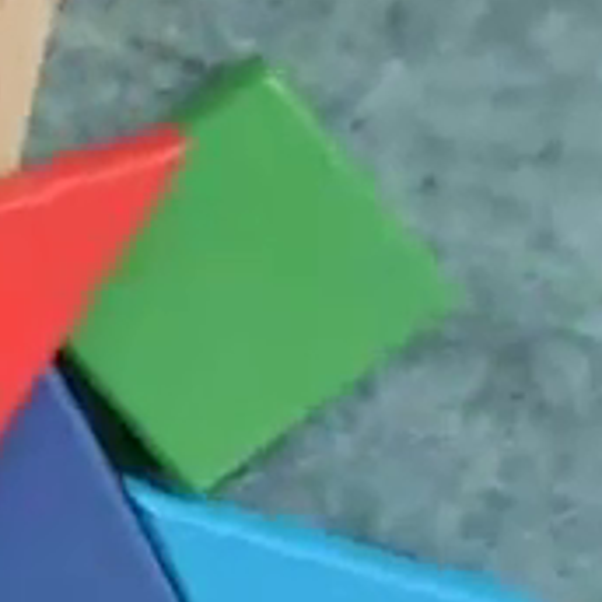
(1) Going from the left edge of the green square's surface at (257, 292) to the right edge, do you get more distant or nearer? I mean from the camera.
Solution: More distant
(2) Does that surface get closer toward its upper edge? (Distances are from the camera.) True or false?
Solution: True
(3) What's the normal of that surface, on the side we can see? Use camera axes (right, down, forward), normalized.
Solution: x=0.29, y=0.25, z=-0.92
